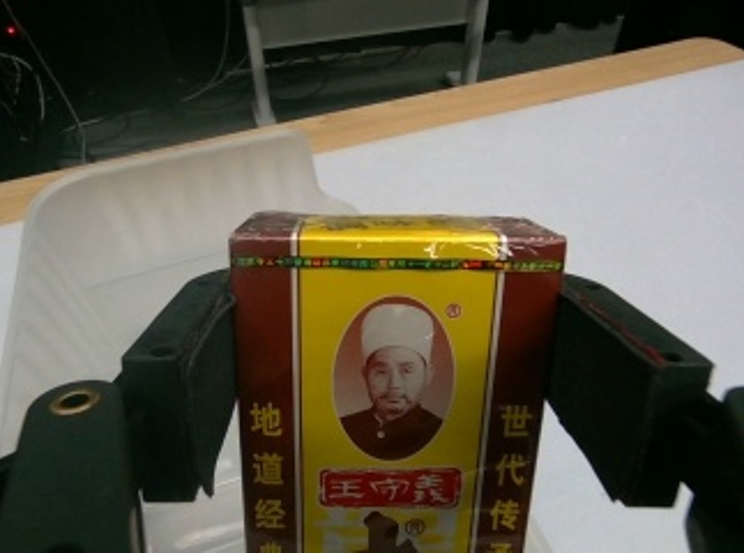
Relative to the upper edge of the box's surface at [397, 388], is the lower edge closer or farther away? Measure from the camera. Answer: Farther away
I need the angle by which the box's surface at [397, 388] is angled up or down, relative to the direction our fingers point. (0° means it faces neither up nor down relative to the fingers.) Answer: Up by 5°
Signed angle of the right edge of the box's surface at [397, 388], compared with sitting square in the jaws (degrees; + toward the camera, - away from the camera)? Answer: 1
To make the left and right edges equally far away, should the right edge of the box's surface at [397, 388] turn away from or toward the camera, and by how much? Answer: Turn it toward the camera by 5°
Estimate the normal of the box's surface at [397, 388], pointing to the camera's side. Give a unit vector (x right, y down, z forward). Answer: x=0.04, y=0.21, z=-0.98
